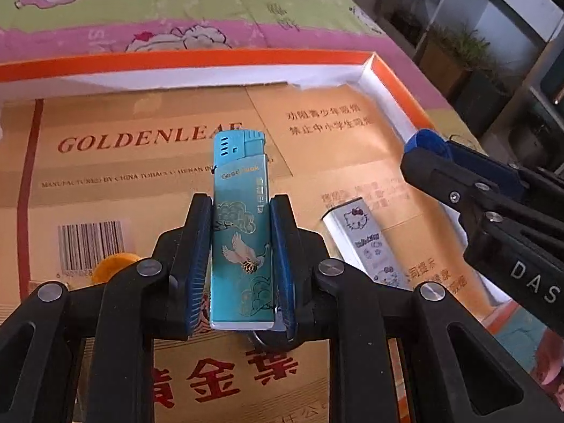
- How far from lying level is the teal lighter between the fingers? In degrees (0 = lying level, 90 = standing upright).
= 5 degrees
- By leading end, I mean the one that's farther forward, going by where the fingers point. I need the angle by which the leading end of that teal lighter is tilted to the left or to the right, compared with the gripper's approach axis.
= 0 degrees
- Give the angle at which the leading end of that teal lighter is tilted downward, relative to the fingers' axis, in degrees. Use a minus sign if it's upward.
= -34
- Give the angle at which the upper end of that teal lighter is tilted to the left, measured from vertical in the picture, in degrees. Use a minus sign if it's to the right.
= 0
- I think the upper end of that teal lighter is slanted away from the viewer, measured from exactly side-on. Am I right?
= yes
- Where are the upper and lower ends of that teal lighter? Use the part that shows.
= <241, 130> and <240, 330>
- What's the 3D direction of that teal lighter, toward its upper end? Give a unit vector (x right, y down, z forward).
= (-0.06, -0.91, 0.41)
